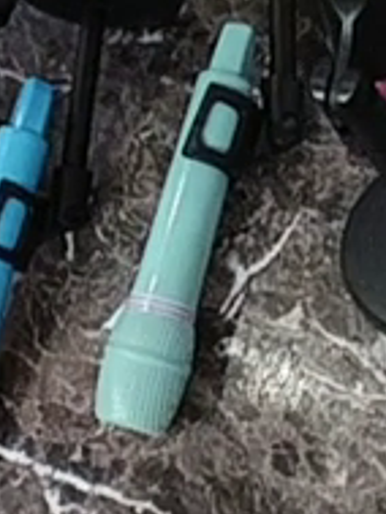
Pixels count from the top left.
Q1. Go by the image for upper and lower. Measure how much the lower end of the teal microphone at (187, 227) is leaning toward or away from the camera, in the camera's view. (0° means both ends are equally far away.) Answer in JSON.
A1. {"direction": "toward", "degrees": 14}

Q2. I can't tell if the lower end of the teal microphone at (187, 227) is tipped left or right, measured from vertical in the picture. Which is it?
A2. left

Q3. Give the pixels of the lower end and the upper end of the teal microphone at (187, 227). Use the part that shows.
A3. (129, 430) and (247, 25)

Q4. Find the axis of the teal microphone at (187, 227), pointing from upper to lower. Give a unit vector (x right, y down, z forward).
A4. x=-0.27, y=0.94, z=-0.21

